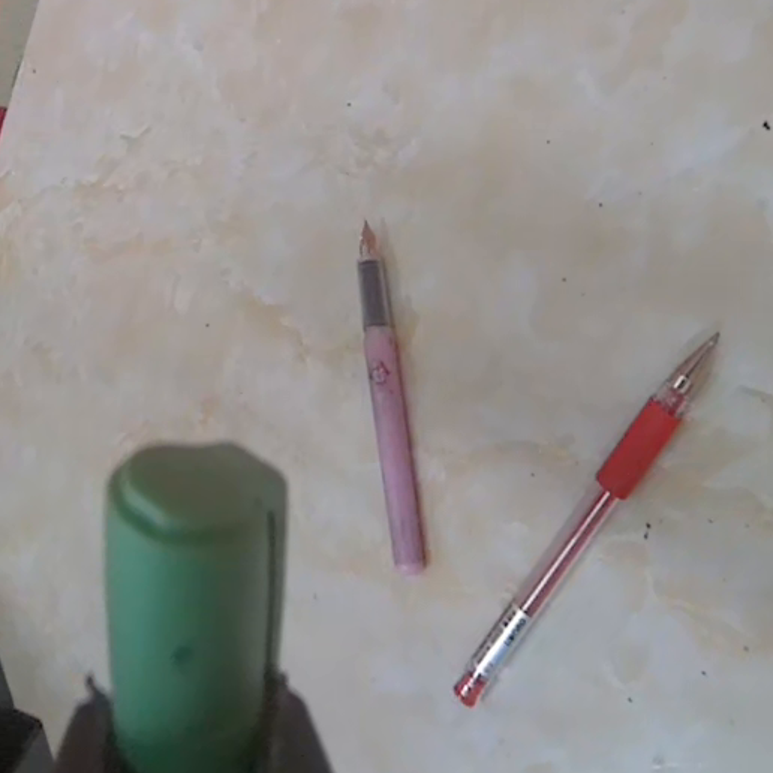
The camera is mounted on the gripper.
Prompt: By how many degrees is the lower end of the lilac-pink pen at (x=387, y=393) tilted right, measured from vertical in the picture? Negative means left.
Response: 8

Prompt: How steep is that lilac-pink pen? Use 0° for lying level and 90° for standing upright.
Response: 0 degrees.

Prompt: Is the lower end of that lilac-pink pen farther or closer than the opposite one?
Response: Closer.

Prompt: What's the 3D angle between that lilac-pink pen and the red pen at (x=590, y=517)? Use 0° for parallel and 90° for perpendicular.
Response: 51 degrees.

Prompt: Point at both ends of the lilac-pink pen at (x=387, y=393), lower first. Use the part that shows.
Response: (x=412, y=573) and (x=364, y=225)

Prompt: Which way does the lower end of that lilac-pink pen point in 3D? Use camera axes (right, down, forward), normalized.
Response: (0.12, 0.97, -0.20)

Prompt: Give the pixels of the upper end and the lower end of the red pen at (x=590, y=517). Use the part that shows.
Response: (x=720, y=334) and (x=459, y=700)

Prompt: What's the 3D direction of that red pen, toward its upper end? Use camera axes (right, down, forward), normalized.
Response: (0.52, -0.78, -0.34)

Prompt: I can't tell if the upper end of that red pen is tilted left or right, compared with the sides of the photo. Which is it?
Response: Right.

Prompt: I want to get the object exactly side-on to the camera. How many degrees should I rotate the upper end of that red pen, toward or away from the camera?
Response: Turn it 19 degrees away from the camera.

